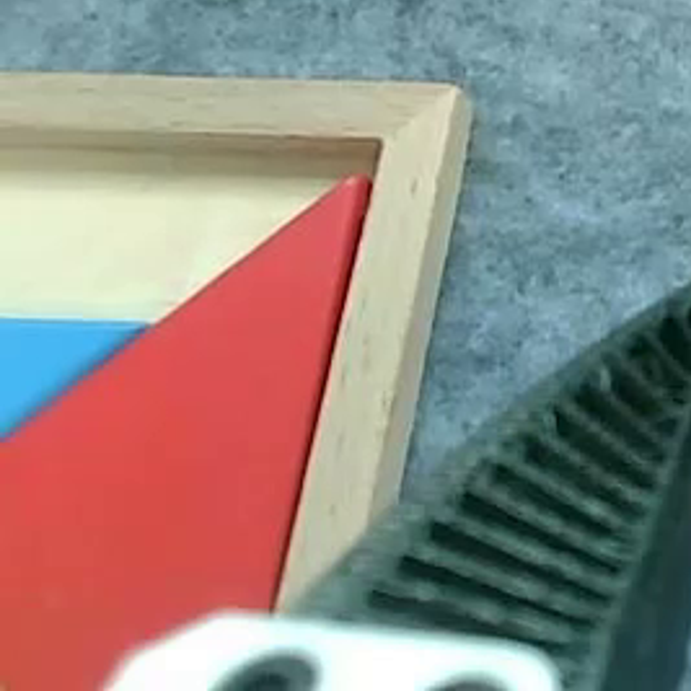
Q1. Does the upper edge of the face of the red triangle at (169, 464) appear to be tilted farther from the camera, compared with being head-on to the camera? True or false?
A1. true

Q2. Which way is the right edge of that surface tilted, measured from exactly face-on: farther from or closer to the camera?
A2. closer to the camera

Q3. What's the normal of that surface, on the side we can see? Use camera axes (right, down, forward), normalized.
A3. (-0.36, -0.23, -0.90)

